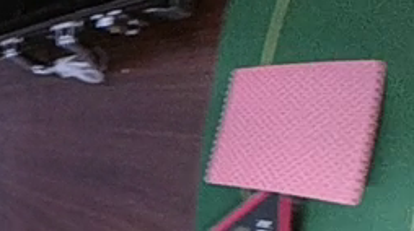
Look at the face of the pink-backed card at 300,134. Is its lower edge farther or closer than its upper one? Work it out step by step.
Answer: Normal (right, down, forward): (-0.67, -0.40, -0.62)
Result: closer
